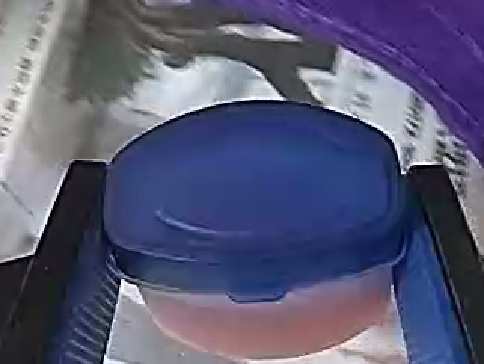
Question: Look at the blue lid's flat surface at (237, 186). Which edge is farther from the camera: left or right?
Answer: left

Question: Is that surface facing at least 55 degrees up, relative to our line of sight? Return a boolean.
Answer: false

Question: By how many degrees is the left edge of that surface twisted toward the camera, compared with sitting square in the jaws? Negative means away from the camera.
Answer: -8

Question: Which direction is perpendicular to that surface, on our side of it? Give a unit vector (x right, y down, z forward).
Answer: x=-0.15, y=-0.58, z=-0.80

